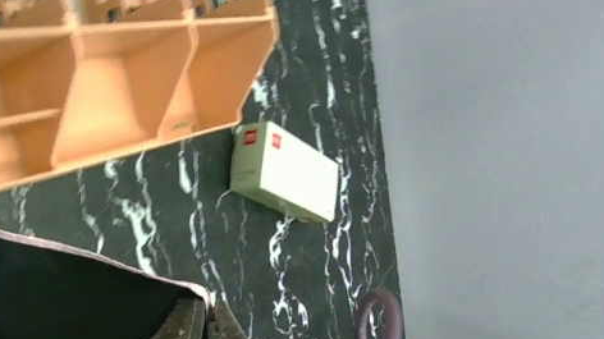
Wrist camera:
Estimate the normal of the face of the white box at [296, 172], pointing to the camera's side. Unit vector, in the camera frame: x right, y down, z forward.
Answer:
x=0.82, y=-0.09, z=-0.56
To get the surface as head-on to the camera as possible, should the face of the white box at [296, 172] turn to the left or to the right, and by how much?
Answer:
turn it 55° left
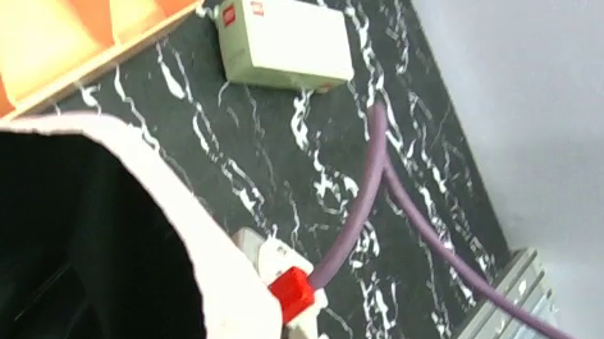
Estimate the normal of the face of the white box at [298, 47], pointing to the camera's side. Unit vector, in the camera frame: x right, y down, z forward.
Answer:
x=0.69, y=-0.23, z=-0.69
